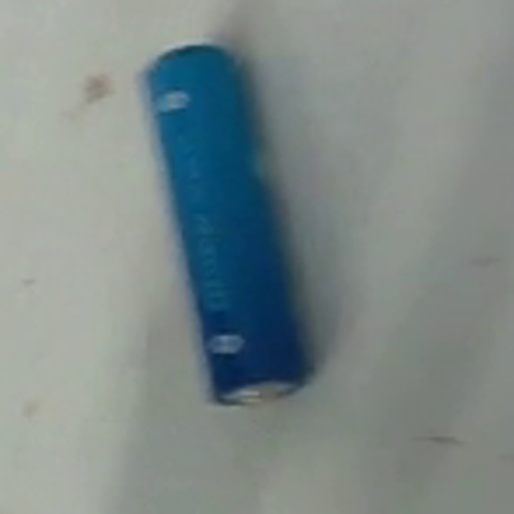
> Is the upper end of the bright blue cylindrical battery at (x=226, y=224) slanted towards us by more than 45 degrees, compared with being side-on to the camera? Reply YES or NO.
NO
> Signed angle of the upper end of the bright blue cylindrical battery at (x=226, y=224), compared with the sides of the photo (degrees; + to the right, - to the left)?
-12
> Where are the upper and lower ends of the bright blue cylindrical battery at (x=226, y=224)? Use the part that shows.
(x=186, y=46) and (x=264, y=400)
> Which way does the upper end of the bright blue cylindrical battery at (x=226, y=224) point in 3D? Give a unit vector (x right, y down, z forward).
(-0.22, -0.92, 0.32)
